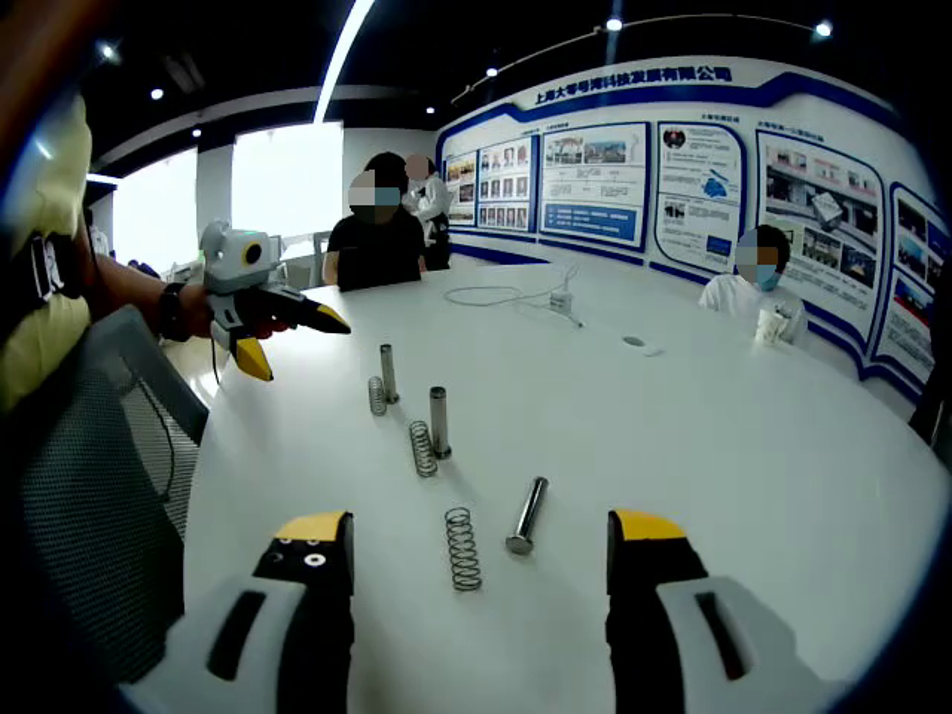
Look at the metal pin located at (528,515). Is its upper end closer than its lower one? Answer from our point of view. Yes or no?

No.

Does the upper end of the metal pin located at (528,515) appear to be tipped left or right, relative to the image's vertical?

Right.

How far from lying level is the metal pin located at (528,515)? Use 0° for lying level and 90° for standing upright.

5°.

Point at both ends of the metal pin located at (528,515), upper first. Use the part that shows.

(541,477) and (515,553)

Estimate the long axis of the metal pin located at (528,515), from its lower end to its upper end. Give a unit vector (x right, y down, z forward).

(0.36, -0.31, 0.88)

